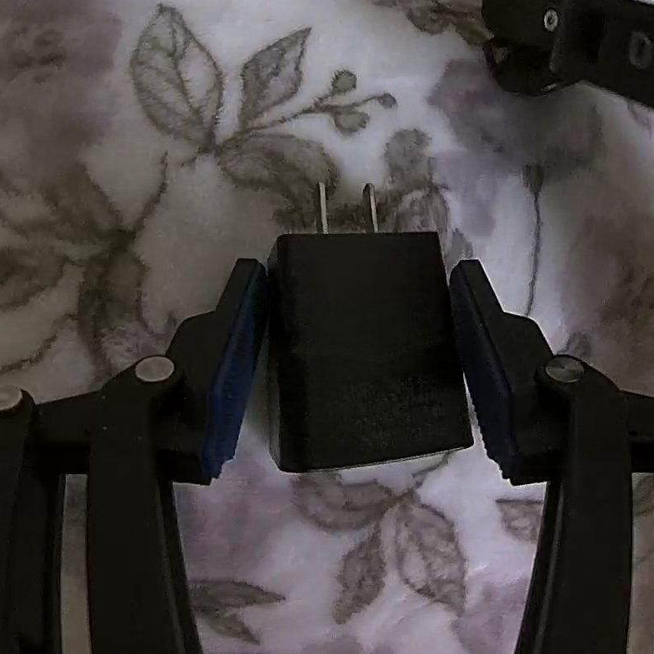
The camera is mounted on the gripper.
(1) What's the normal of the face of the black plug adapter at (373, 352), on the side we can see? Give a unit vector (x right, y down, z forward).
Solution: x=0.12, y=-0.10, z=-0.99
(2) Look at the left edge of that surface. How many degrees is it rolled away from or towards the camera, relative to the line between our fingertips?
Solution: 9 degrees towards
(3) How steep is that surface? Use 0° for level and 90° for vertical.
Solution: 5 degrees
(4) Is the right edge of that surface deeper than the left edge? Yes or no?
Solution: yes
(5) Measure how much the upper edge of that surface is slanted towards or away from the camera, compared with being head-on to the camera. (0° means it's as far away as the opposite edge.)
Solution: 3 degrees away
